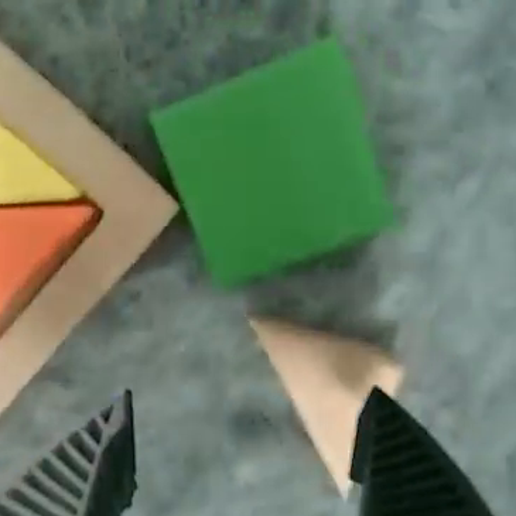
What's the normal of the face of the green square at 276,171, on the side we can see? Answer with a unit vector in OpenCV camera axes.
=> x=0.13, y=0.30, z=-0.94
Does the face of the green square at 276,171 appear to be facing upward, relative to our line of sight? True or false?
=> false
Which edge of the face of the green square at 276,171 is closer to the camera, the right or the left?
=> left
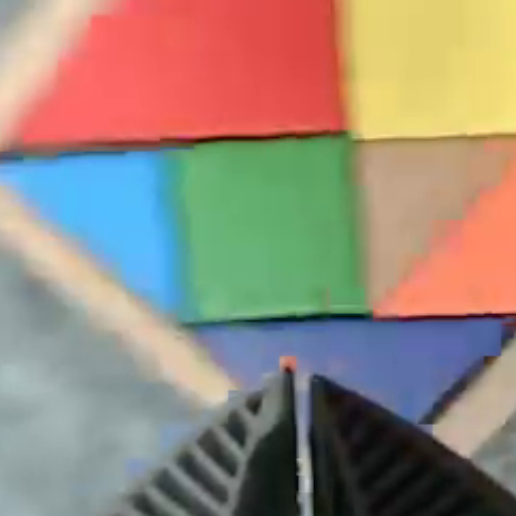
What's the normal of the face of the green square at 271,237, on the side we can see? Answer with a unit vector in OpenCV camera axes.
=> x=-0.13, y=0.24, z=-0.96
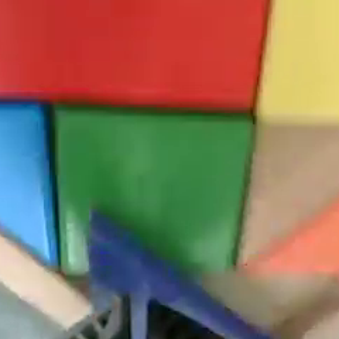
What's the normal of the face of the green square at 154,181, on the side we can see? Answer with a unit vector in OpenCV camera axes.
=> x=-0.02, y=0.53, z=-0.85
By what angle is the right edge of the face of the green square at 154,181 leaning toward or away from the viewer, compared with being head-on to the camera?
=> toward by 2°
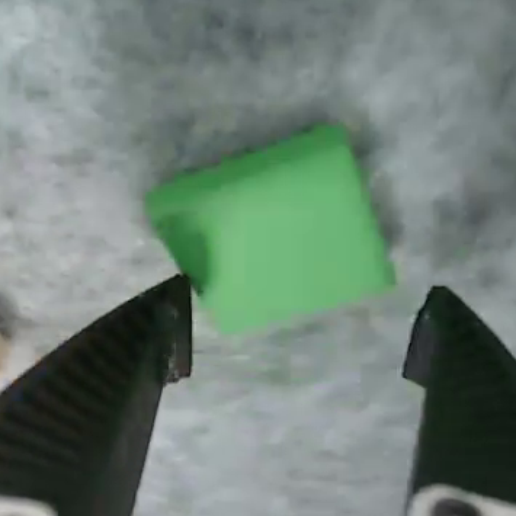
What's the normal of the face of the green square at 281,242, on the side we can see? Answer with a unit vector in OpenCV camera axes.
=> x=-0.01, y=0.62, z=-0.78
